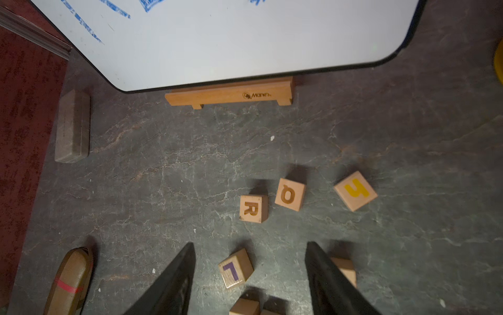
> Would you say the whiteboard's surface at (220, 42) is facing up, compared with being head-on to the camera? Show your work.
Normal (right, down, forward): (-0.25, 0.83, -0.50)
Result: Nope
